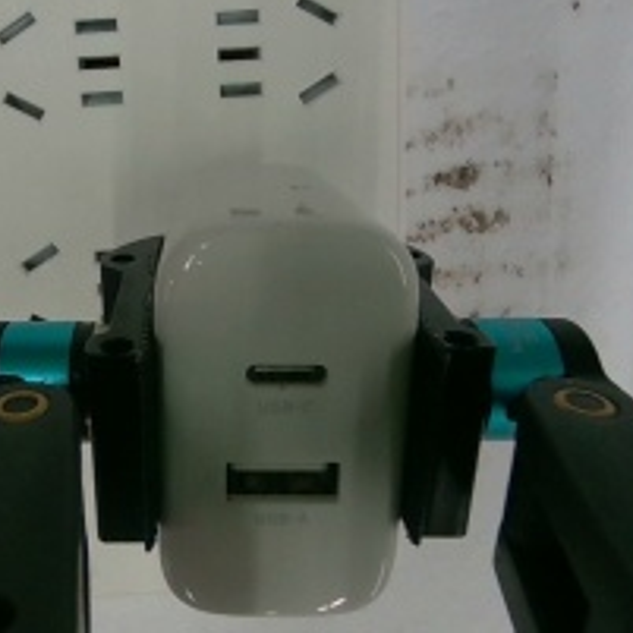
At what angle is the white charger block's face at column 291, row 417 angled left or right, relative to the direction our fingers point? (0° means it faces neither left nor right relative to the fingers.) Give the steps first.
Normal (right, down, forward): (0.18, 0.30, -0.94)
Fingers: (-0.18, -0.39, 0.90)
Result: 0°
